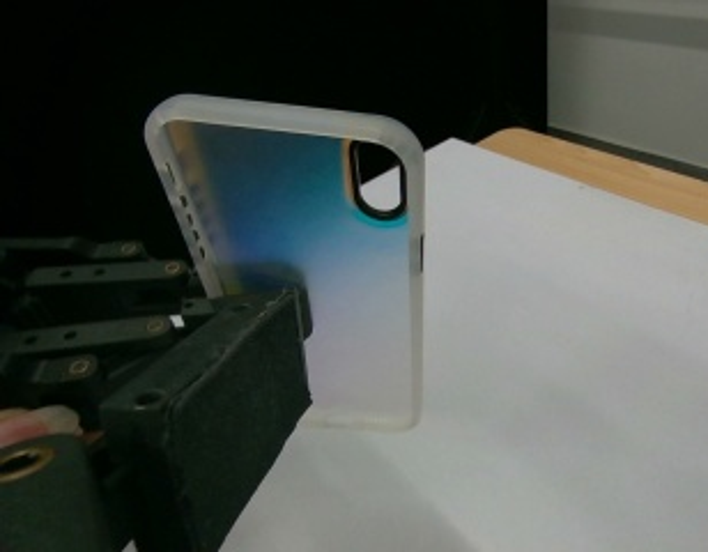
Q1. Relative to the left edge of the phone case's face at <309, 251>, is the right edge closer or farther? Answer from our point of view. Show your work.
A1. Normal (right, down, forward): x=-0.22, y=0.66, z=-0.72
Result: Closer.

